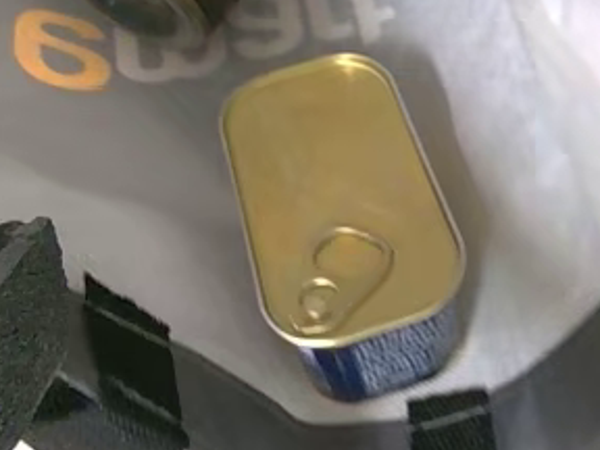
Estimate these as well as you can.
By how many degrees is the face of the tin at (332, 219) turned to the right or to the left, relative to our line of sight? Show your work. Normal (right, down, forward): [-0.15, -0.48, -0.86]
Result: left by 8°
